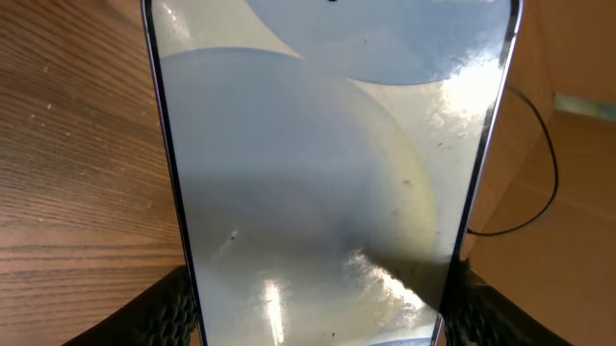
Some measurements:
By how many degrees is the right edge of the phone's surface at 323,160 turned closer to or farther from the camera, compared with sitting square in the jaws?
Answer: 1 deg farther from the camera
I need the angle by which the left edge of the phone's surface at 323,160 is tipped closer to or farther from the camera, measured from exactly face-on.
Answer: 3 deg closer to the camera
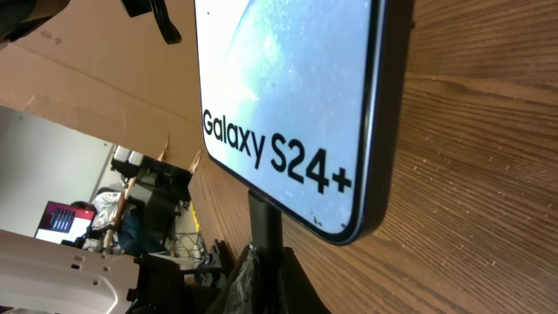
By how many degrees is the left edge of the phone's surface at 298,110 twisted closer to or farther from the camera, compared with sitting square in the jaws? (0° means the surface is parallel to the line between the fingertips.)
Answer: 51 deg farther from the camera
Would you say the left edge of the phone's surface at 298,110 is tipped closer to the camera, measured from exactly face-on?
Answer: no
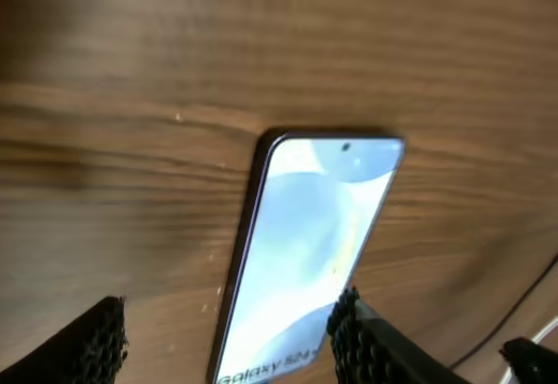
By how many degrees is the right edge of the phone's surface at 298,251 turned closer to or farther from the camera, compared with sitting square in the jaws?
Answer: 24 deg farther from the camera
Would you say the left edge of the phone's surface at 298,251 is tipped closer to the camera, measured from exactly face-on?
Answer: yes
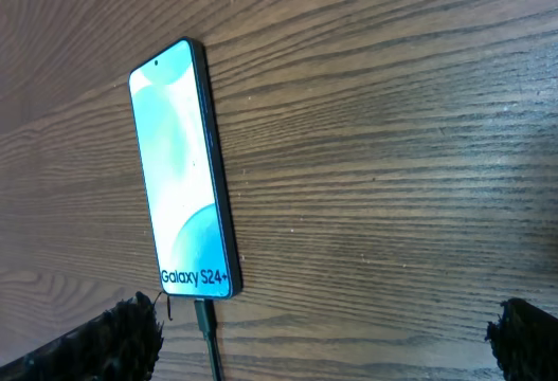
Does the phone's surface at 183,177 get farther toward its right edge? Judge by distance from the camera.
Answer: no
